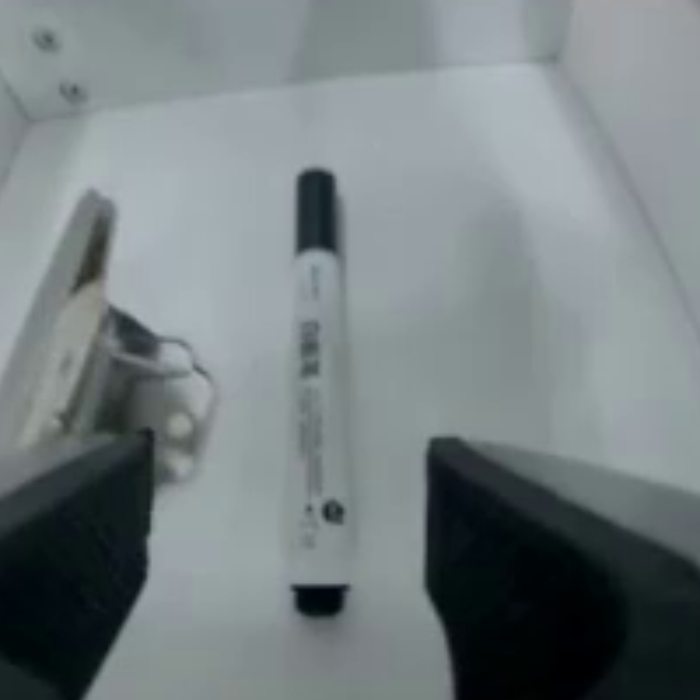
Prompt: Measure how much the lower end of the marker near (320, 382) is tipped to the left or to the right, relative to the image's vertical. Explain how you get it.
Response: Ends: lower (322, 614); upper (316, 169)
Result: 1 degree right

